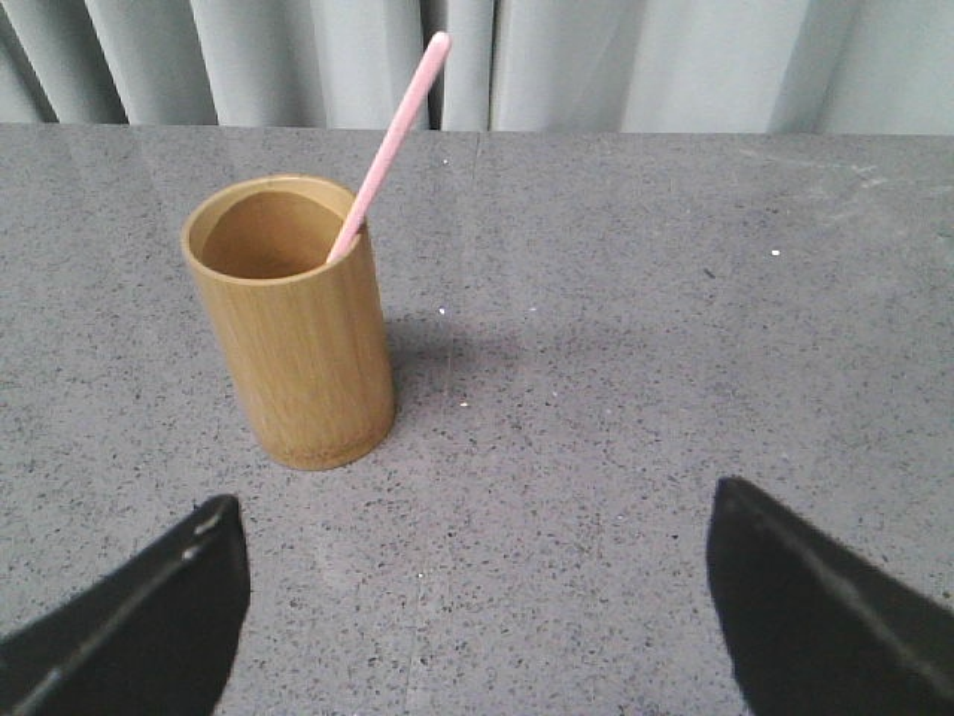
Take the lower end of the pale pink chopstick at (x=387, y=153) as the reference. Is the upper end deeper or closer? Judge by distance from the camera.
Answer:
closer
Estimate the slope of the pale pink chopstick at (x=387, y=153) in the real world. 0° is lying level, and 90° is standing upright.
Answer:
61 degrees
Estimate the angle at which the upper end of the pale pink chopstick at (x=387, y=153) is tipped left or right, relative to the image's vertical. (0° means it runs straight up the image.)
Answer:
right by 26 degrees
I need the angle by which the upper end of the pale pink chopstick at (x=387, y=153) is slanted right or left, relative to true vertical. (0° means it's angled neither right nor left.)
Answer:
right by 28 degrees
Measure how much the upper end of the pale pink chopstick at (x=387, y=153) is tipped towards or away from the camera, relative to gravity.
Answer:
towards by 6 degrees
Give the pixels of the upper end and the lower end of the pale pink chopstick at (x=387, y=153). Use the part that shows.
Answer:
(x=446, y=33) and (x=331, y=265)
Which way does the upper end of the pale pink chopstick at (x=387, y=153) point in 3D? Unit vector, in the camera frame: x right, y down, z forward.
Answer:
(0.47, -0.60, -0.65)
